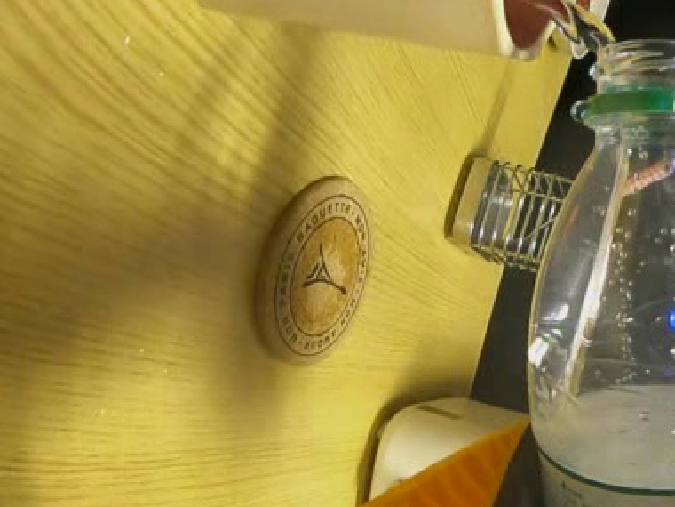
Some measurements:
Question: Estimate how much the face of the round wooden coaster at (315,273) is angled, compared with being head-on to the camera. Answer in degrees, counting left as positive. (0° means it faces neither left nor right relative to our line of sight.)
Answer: -55

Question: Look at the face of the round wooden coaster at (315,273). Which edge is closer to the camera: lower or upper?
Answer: upper

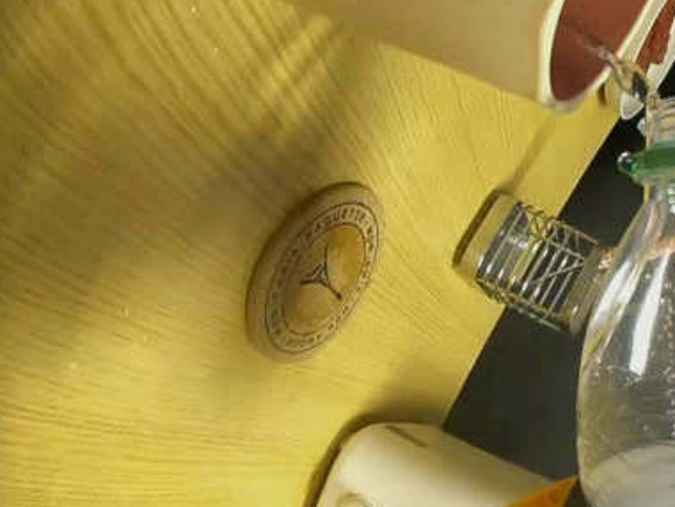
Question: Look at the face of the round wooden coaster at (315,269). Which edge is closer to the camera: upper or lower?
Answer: upper

